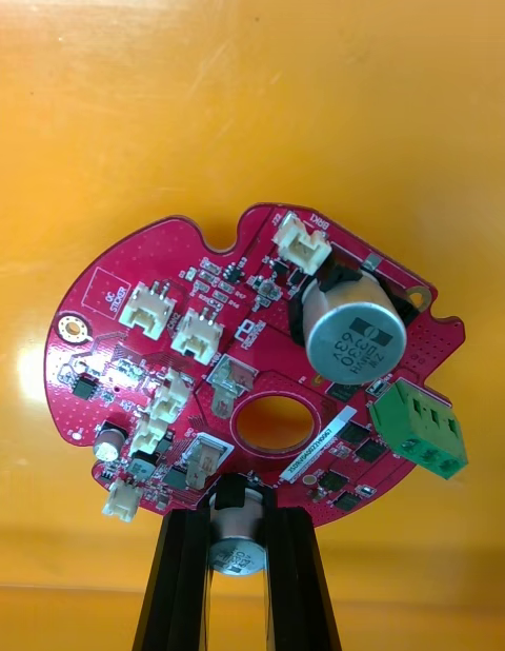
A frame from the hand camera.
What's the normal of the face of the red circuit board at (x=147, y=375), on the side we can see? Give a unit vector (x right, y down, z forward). [0.00, 0.48, -0.88]
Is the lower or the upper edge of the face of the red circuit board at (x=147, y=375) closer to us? The upper edge.
